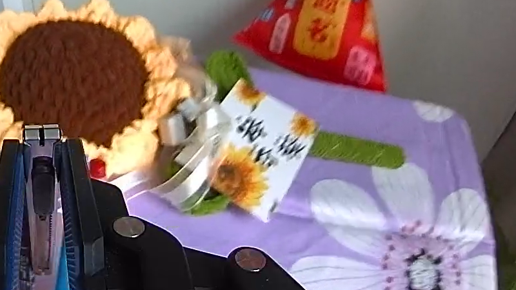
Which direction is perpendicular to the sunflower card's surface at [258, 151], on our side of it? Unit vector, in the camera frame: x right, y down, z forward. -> (0.31, -0.53, -0.79)
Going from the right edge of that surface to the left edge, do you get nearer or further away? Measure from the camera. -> Nearer.
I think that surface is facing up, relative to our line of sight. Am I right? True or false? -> True.
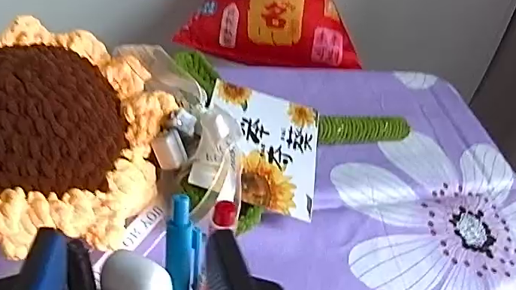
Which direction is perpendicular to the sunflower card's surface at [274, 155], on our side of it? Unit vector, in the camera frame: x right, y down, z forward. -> (0.32, -0.62, -0.72)
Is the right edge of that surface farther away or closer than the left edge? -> Farther away.
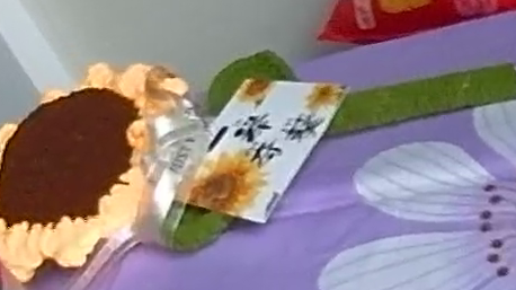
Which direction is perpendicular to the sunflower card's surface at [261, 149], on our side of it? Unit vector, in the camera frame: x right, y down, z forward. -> (-0.42, -0.67, -0.61)
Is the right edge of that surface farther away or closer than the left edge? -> Closer.
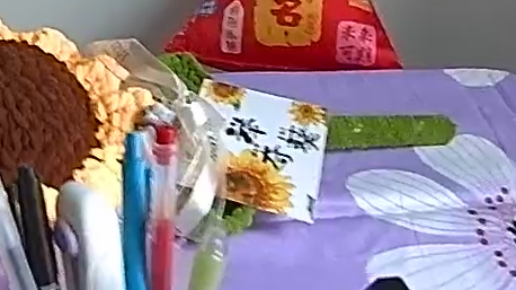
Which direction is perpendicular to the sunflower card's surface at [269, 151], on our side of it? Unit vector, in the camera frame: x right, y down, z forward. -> (0.21, -0.73, -0.65)
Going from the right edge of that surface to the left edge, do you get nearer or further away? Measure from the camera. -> Nearer.
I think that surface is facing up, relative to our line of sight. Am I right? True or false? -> True.
